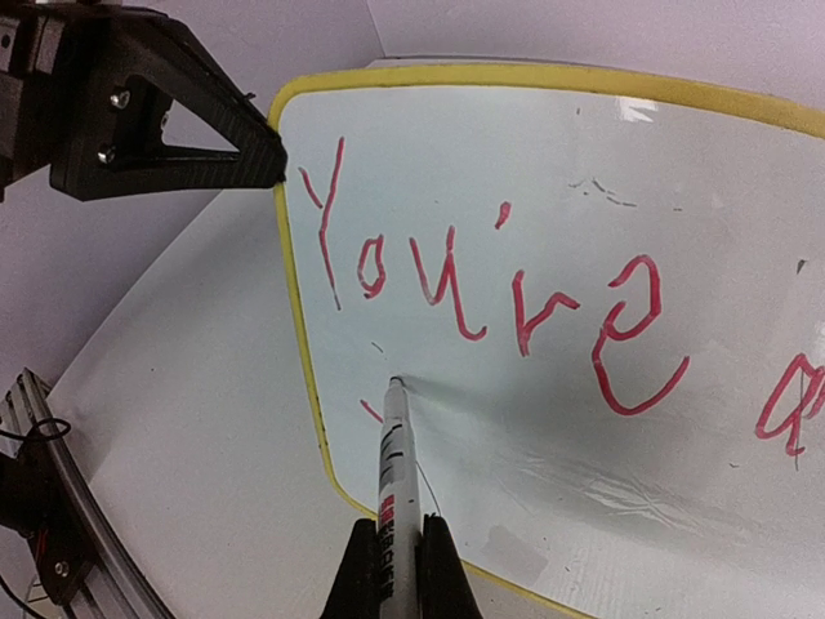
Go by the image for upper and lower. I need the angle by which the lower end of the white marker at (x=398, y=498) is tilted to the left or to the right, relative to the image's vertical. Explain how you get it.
Ends: lower (x=401, y=618); upper (x=396, y=378)
Result: right by 1°
